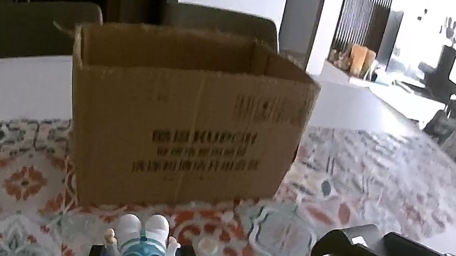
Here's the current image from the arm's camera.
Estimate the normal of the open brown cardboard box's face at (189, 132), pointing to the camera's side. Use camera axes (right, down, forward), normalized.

[0.34, 0.55, -0.76]

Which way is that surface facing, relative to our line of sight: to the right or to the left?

to the right

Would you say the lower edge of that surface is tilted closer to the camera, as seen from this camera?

no

